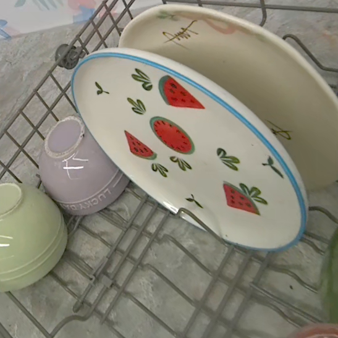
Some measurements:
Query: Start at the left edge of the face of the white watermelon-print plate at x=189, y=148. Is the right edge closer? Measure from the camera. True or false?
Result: true
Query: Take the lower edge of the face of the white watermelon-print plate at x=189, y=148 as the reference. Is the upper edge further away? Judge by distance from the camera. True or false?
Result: false
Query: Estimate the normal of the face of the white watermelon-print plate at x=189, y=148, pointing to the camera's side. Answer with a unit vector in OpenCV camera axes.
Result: [-0.56, 0.73, -0.38]
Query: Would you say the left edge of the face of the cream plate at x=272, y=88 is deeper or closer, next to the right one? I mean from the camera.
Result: deeper
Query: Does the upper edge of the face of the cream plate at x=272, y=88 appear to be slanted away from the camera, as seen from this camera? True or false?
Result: false
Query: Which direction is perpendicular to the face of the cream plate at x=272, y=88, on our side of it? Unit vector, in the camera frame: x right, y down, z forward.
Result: [-0.65, 0.67, -0.36]
